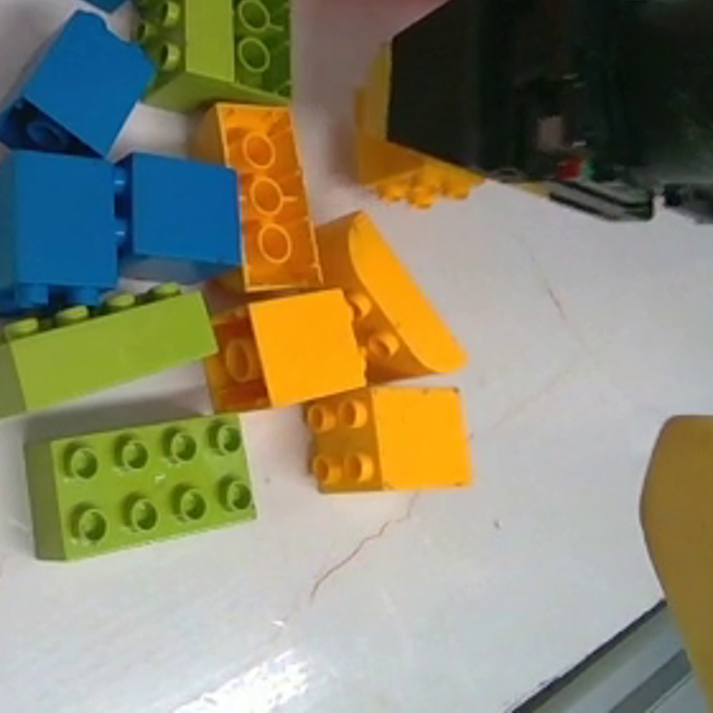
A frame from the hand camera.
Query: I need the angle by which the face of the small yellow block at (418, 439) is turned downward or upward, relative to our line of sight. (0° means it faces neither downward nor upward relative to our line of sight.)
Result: 7° up
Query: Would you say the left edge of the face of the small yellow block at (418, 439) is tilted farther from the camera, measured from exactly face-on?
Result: No
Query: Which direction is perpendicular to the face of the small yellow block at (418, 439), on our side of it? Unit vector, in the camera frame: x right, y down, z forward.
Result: x=0.63, y=-0.14, z=-0.76
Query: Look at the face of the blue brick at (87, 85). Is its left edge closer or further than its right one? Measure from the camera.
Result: Closer
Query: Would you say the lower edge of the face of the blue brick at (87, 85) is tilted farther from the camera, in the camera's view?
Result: No
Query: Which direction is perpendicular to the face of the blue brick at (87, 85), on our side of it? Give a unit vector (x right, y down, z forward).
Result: x=0.64, y=-0.13, z=-0.75
